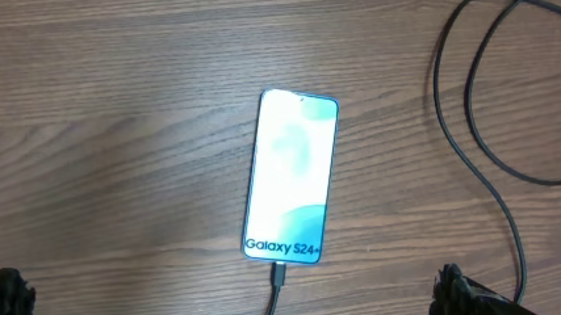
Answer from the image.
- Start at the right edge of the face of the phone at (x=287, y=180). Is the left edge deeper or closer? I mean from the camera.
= closer
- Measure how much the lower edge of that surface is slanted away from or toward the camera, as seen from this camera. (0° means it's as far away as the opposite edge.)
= 3° away from the camera
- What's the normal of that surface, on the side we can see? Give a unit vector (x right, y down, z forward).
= x=0.23, y=0.01, z=-0.97
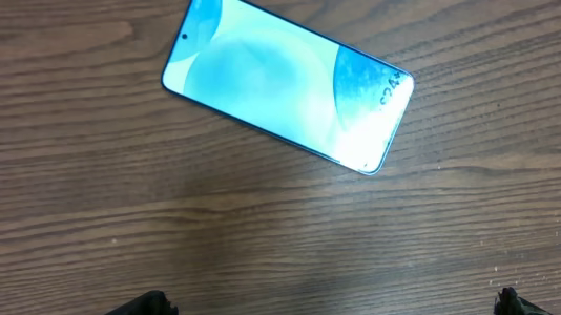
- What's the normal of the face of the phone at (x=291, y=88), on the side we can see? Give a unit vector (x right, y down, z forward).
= x=-0.10, y=-0.02, z=-0.99
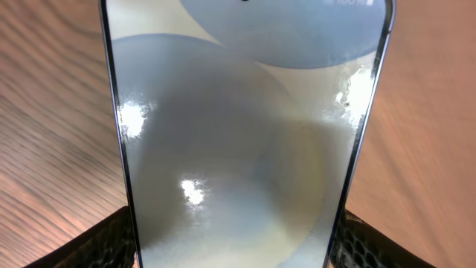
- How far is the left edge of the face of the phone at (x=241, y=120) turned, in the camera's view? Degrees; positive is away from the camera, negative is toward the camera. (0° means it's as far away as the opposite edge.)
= 1
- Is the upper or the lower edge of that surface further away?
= the lower edge
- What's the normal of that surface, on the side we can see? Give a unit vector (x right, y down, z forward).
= x=-0.04, y=0.36, z=-0.93
